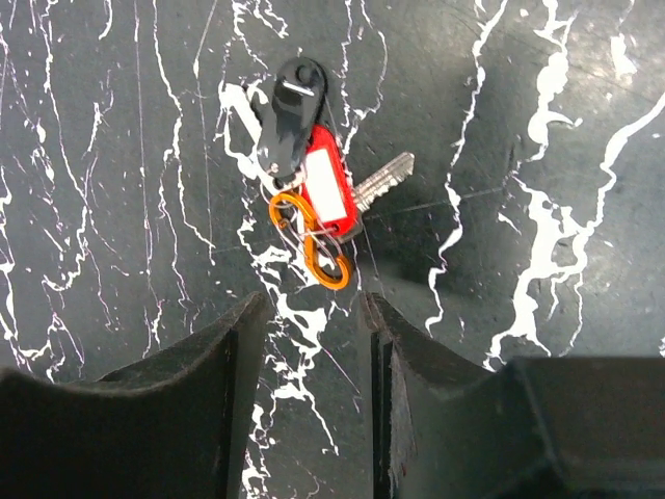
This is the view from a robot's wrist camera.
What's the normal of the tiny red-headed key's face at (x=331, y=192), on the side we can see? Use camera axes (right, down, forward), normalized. x=-0.29, y=0.33, z=-0.90
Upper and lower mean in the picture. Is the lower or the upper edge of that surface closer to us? upper
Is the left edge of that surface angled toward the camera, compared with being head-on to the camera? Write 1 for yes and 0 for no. 0
